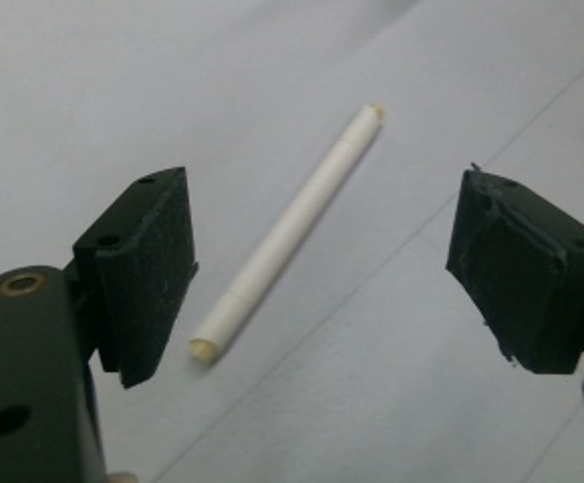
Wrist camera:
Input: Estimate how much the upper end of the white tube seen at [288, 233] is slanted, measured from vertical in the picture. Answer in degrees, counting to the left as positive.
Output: -36
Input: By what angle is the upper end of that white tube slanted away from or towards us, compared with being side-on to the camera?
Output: 22° away.
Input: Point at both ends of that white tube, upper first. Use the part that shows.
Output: [380, 107] and [196, 358]
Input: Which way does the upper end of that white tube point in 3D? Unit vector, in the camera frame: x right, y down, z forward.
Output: x=0.55, y=-0.77, z=0.32
